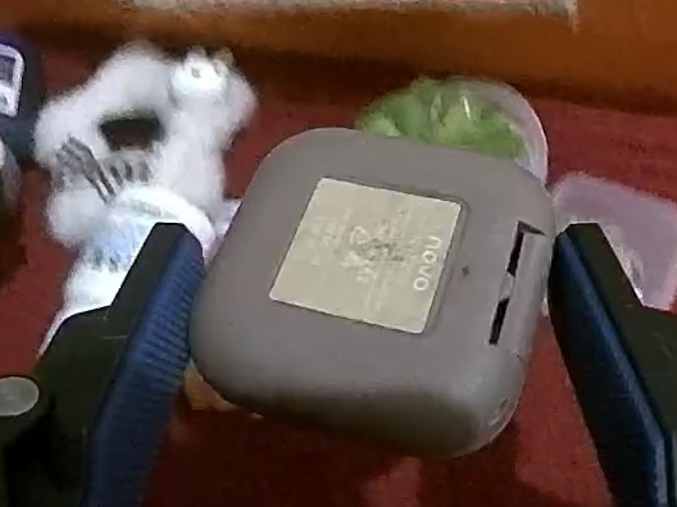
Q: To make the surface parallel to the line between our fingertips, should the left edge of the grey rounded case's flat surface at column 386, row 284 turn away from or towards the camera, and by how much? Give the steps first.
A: Normal (right, down, forward): [-0.15, -0.51, -0.85]
Line between the fingertips: [1.00, 0.01, -0.04]
Result: Turn it towards the camera by 7 degrees.
